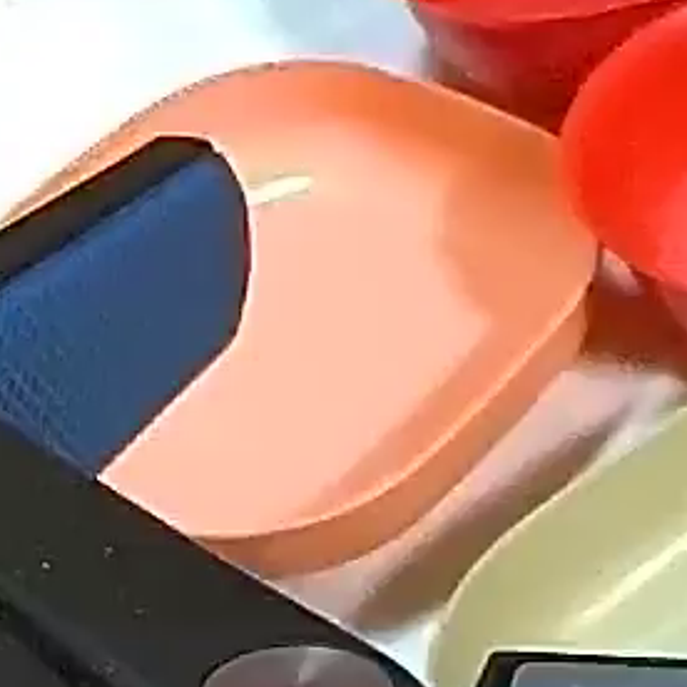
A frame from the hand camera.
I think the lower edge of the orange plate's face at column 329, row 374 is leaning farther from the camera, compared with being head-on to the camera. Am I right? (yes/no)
No.
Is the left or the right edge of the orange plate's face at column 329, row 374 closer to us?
Right.
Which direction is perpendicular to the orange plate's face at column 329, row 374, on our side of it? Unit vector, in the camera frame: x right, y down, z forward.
[-0.23, -0.66, -0.71]
